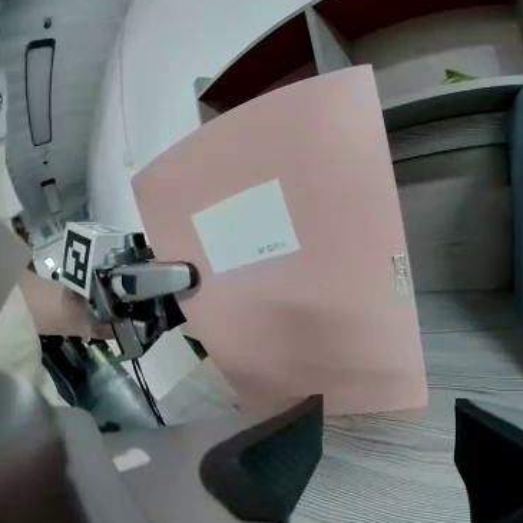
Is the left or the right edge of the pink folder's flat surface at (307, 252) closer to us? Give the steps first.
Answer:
Normal (right, down, forward): (-0.49, 0.34, -0.80)
Result: Right
